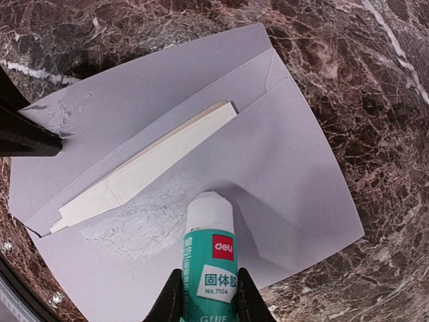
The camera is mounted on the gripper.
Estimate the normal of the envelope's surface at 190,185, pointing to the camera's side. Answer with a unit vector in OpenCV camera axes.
x=-0.13, y=0.16, z=-0.98

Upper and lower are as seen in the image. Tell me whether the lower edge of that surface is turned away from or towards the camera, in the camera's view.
away

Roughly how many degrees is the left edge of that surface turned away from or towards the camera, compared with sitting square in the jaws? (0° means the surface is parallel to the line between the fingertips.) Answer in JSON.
{"direction": "away", "degrees": 9}

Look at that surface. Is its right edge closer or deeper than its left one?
closer

